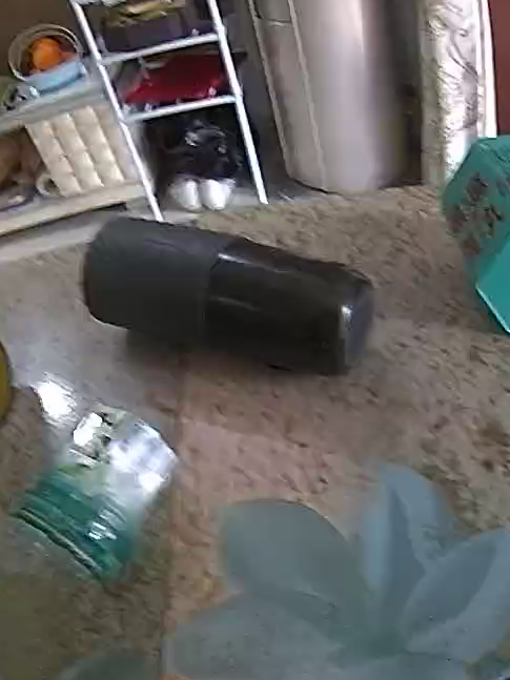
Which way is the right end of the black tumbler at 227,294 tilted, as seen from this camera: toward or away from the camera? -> toward
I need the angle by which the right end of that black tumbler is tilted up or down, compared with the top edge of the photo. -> 14° down
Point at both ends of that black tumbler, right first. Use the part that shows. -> 369,334 and 83,262
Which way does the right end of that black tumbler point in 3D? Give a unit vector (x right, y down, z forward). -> [0.91, 0.26, -0.33]
